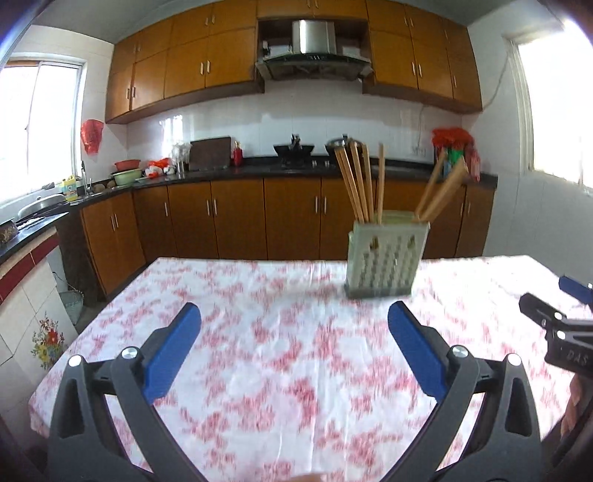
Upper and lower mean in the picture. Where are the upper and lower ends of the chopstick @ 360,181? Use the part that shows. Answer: 352,141 and 366,222
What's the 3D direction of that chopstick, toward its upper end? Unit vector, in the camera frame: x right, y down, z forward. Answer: (-0.28, -0.79, -0.54)
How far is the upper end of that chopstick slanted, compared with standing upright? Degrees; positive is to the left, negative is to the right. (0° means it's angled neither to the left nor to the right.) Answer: 12
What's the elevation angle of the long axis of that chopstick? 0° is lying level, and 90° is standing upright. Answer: 70 degrees.
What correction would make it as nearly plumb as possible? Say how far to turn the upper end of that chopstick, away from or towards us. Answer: Turn it 16 degrees away from us.
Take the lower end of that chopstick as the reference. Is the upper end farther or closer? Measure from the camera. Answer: Closer.
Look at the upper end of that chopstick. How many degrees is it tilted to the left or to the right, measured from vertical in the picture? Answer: 10 degrees left.
